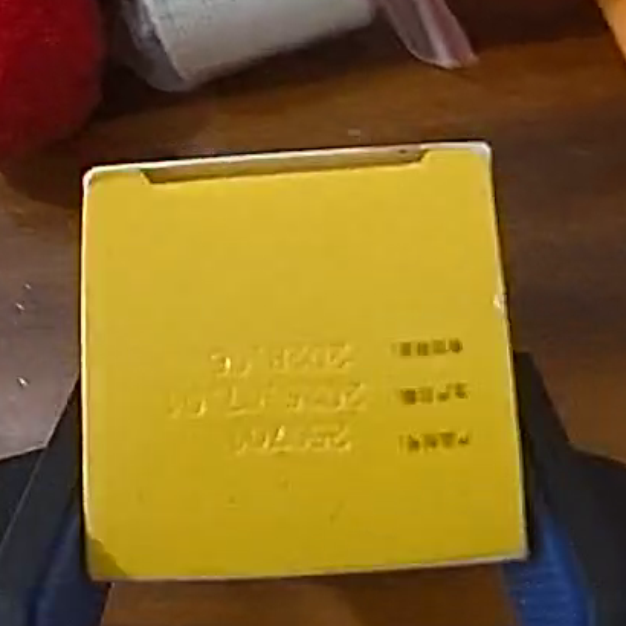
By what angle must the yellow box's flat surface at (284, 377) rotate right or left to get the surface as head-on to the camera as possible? turn it right by 5°
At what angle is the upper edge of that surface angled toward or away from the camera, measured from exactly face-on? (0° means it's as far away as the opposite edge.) away by 2°
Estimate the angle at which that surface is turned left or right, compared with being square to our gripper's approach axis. left by 4°
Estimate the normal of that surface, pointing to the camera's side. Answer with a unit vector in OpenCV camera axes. [-0.05, -0.11, -0.99]
